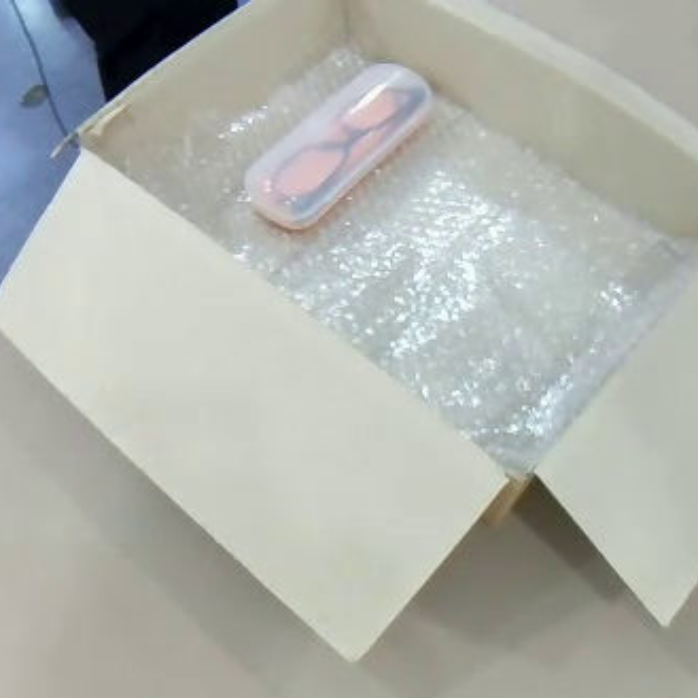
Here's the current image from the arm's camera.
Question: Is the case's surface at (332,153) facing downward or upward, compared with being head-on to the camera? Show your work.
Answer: Normal (right, down, forward): (-0.06, -0.41, -0.91)
Result: Upward

